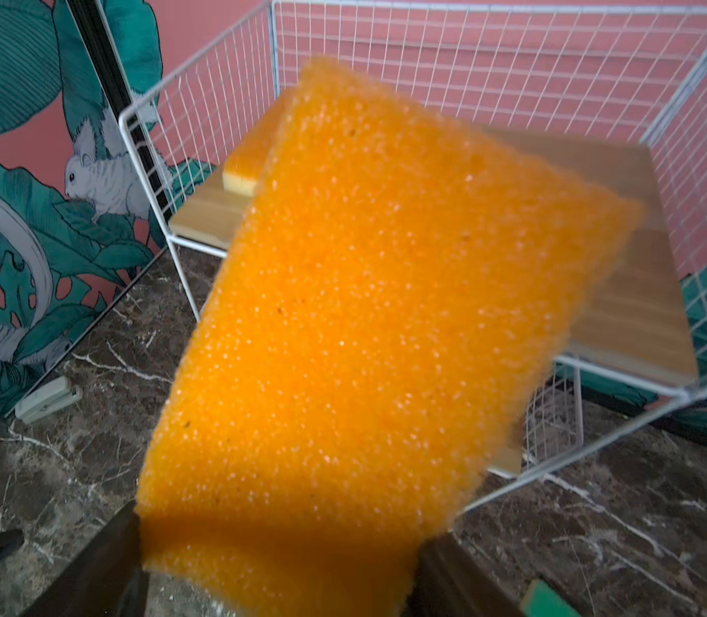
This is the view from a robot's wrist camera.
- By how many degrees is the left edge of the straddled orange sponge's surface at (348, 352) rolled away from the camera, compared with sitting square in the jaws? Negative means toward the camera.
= 10
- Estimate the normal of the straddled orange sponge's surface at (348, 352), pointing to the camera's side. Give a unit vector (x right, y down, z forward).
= x=0.08, y=0.05, z=-1.00
